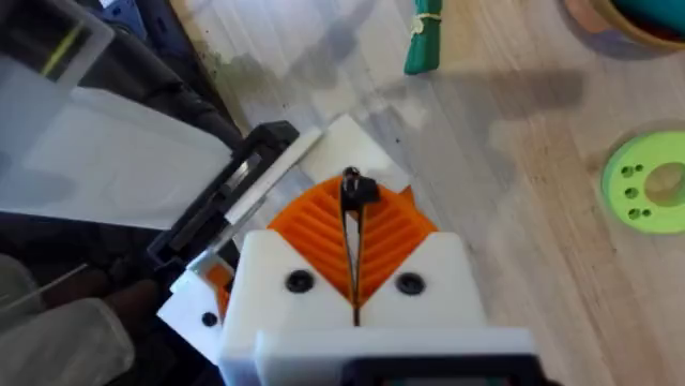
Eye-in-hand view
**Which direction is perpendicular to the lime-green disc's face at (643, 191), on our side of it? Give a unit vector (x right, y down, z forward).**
[-0.23, 0.15, -0.96]

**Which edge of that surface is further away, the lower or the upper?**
the lower edge

